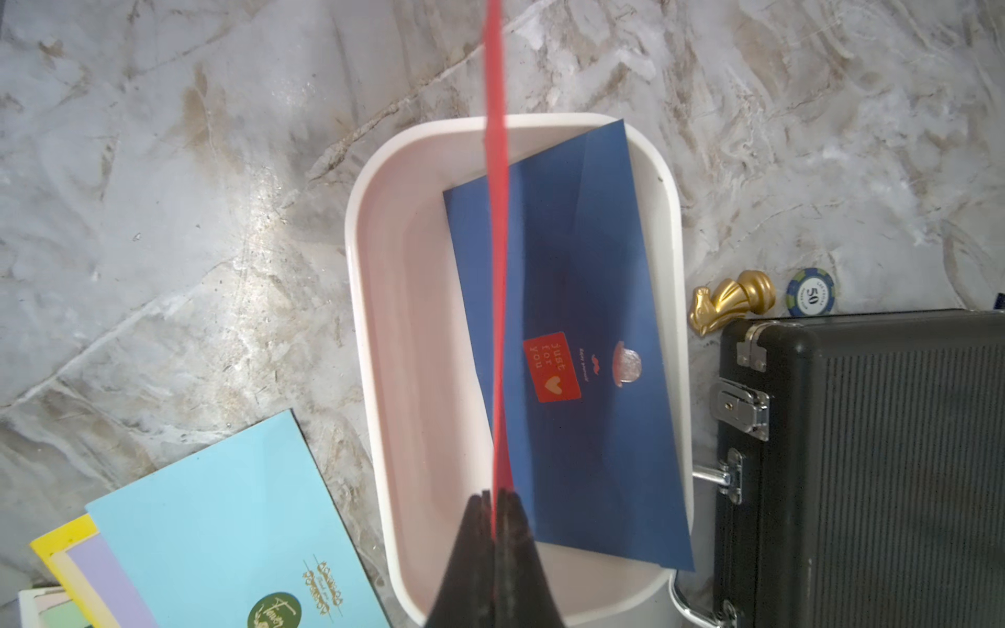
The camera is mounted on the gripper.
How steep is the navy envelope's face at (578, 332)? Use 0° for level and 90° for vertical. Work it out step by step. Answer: Normal (right, down, forward): [-0.25, 0.22, -0.94]
Up: [0.16, 0.09, -0.98]
Result: 25 deg
